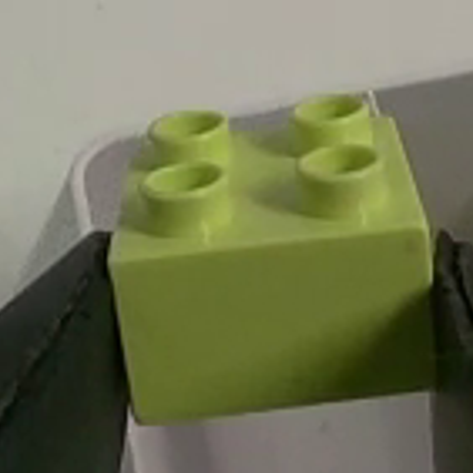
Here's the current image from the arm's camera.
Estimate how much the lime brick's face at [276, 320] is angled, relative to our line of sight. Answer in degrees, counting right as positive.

3

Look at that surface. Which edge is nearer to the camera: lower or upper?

Upper.

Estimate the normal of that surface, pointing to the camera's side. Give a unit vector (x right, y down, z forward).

(0.02, 0.46, -0.89)

